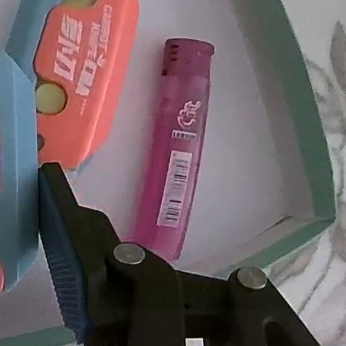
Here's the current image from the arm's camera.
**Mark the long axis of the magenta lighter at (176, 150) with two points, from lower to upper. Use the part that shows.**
(153, 259) and (189, 38)

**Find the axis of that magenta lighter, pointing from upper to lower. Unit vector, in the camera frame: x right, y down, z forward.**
(-0.16, 0.99, -0.03)

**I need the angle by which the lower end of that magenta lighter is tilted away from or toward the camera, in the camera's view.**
5 deg toward

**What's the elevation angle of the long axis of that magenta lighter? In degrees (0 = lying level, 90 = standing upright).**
1 deg

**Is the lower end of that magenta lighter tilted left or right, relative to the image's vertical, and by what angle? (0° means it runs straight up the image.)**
9 deg left

